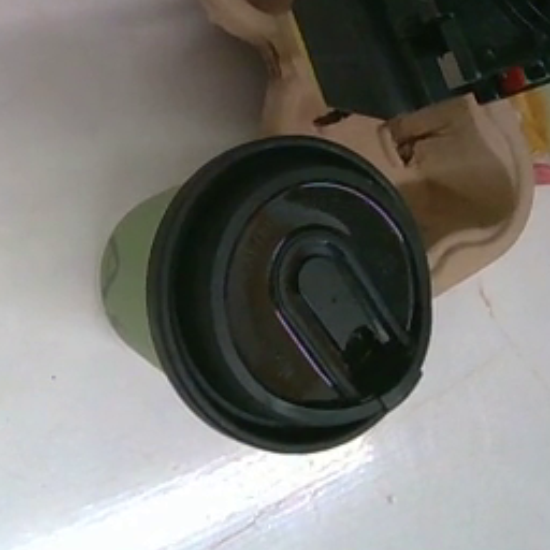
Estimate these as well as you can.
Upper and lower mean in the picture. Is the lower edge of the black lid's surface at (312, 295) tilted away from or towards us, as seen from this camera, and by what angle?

0 degrees.

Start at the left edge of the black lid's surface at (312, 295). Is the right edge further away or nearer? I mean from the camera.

Further away.

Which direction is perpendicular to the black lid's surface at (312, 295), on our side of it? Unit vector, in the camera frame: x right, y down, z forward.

x=0.45, y=-0.01, z=-0.89

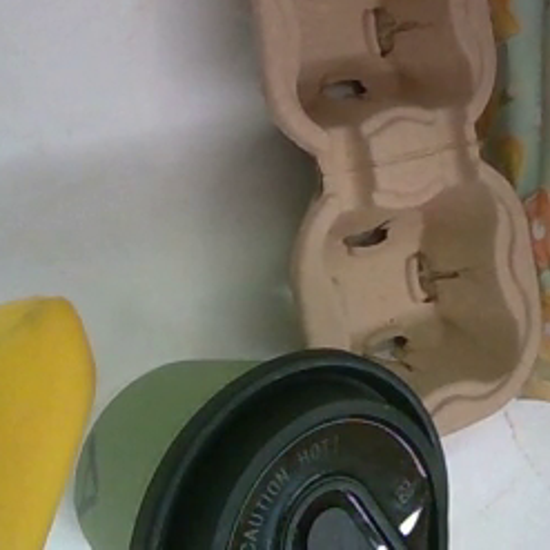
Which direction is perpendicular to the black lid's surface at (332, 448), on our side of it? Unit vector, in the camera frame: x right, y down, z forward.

x=0.46, y=0.01, z=-0.89

